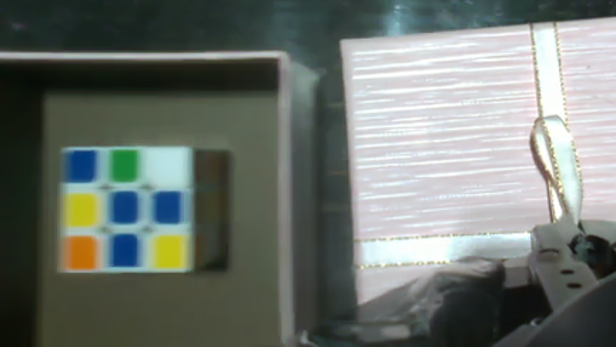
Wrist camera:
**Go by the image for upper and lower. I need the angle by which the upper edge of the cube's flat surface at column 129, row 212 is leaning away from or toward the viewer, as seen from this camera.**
4° toward

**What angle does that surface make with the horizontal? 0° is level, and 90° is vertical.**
0°

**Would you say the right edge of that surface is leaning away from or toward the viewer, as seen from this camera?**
toward

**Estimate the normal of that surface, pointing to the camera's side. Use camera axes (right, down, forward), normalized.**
x=-0.20, y=0.02, z=-0.98

